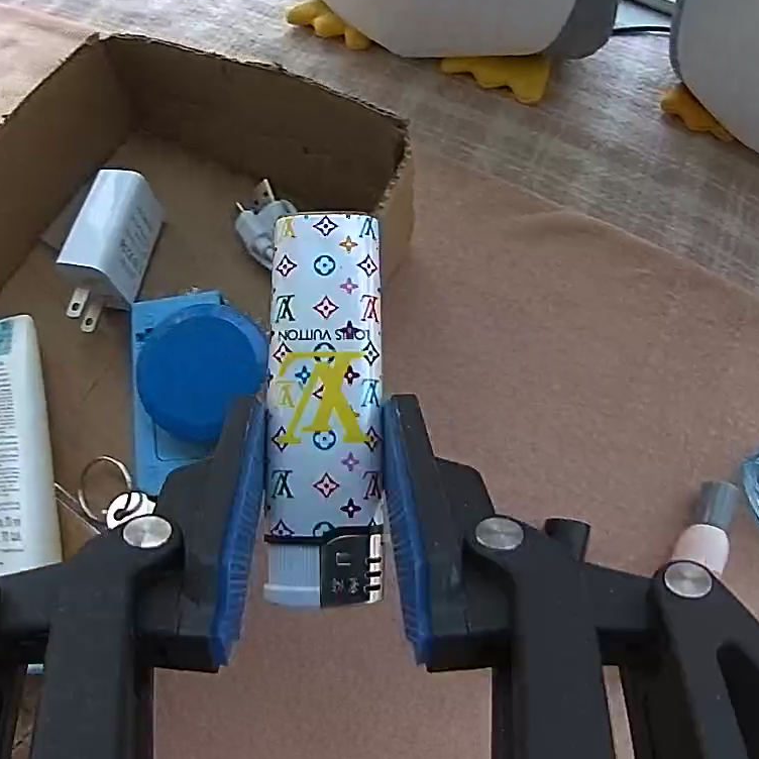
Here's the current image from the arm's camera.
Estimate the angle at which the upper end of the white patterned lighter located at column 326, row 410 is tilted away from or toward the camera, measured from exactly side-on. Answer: away by 7 deg
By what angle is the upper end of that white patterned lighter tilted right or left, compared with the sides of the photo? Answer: left by 1 deg
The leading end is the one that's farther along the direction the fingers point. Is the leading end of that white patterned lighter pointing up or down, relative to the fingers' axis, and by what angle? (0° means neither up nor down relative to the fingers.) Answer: up by 55 deg
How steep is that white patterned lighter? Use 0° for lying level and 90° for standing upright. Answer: 12 deg
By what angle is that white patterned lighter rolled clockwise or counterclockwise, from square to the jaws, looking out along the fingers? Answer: counterclockwise by 1 deg
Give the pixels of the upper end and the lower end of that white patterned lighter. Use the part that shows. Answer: column 323, row 213 and column 328, row 607
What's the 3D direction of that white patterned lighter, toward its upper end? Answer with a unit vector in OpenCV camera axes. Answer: (-0.03, -0.99, 0.15)
